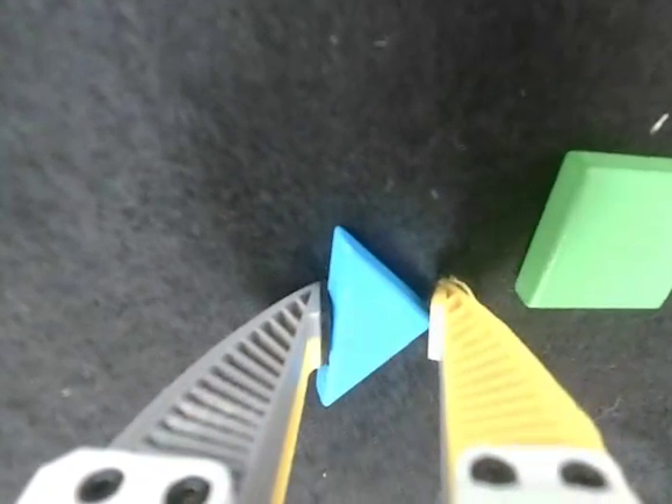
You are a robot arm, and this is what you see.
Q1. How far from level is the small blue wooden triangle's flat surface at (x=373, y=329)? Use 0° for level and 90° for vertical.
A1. 7 deg.

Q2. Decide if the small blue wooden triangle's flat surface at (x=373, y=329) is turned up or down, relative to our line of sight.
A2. Down.

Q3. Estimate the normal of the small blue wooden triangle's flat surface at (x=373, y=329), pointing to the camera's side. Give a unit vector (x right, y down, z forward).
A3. [0.06, 0.51, -0.86]

